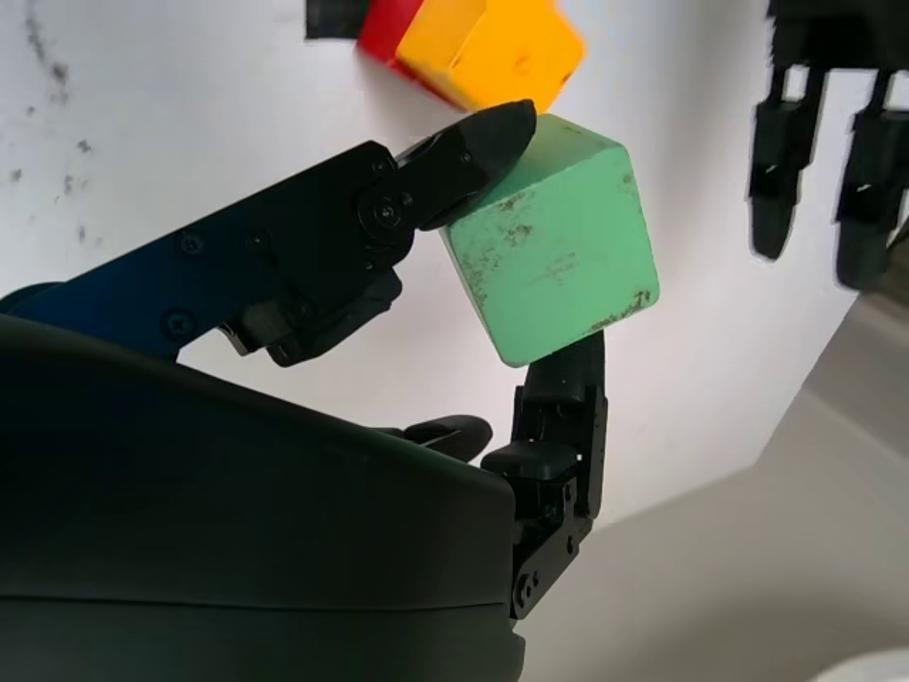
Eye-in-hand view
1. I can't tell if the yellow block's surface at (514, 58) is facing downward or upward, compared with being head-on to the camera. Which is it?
downward
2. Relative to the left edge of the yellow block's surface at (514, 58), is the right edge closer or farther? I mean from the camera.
farther
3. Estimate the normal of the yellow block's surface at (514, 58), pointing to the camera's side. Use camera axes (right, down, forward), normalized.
x=0.40, y=0.55, z=-0.74
